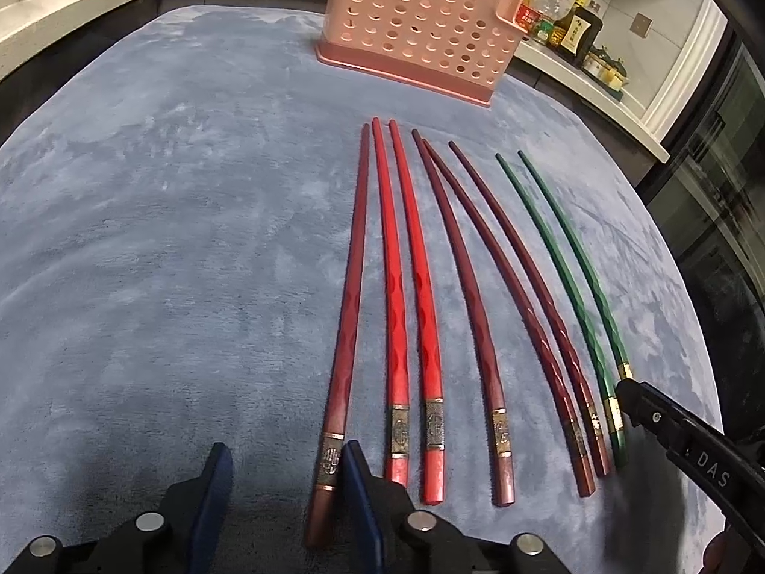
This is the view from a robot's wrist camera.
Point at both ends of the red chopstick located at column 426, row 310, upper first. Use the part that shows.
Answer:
column 391, row 120 and column 433, row 504
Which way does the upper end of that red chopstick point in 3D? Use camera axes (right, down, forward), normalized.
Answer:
[-0.04, -0.81, 0.58]
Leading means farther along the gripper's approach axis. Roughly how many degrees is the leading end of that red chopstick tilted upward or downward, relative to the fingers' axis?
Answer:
50 degrees up
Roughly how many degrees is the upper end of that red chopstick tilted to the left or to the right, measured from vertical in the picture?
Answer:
6 degrees left
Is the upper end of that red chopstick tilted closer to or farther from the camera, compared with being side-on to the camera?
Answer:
farther
